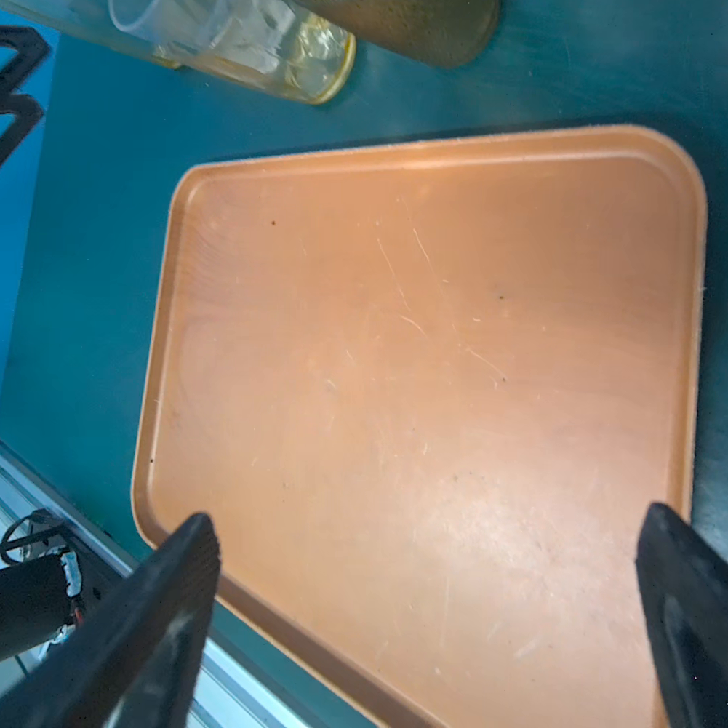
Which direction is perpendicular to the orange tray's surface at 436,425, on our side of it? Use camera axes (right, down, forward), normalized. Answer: (-0.65, 0.03, -0.76)
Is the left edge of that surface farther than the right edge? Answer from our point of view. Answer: yes
